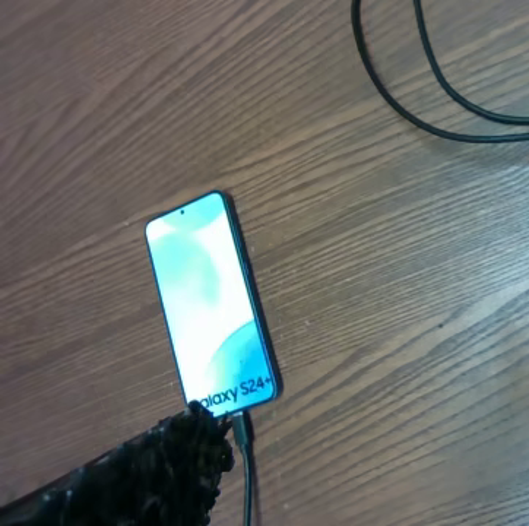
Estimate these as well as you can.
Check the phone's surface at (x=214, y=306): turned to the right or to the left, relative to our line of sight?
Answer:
to the left
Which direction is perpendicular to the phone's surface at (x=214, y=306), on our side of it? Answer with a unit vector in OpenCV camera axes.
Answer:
[-0.58, -0.07, -0.81]
